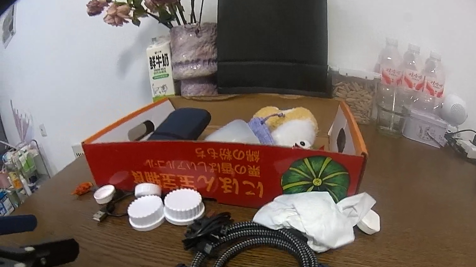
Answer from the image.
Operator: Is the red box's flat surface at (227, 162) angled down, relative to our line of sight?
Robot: Yes
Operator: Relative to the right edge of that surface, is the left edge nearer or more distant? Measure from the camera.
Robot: More distant
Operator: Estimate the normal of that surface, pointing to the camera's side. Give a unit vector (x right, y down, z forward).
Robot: (-0.30, 0.38, -0.88)
